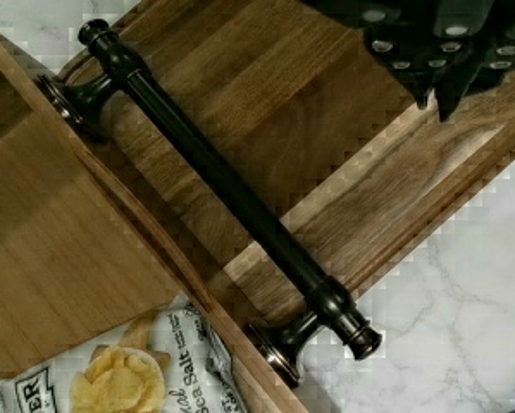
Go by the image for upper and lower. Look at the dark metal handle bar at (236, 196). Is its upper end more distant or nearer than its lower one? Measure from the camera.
More distant.

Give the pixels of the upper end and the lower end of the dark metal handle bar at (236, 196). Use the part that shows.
(86, 23) and (372, 352)

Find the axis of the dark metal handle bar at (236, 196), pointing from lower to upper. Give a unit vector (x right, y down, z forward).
(-0.64, -0.74, 0.22)

